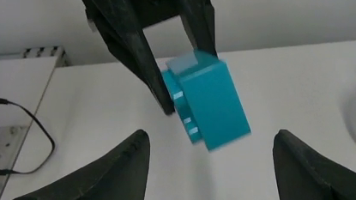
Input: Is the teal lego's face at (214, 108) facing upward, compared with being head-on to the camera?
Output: No.
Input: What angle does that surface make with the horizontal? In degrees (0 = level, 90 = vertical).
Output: 62°.
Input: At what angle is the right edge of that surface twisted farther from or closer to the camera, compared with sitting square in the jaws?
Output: 6° farther.
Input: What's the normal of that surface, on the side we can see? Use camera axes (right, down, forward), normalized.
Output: (0.00, 0.27, -0.96)
